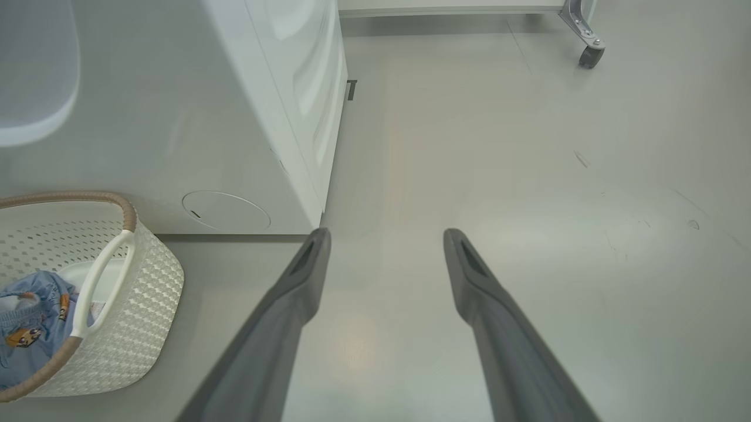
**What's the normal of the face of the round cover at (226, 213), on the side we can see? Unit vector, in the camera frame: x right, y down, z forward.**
[-0.02, 0.84, -0.54]

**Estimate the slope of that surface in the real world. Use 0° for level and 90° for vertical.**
88 deg

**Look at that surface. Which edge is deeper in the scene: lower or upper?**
the lower edge

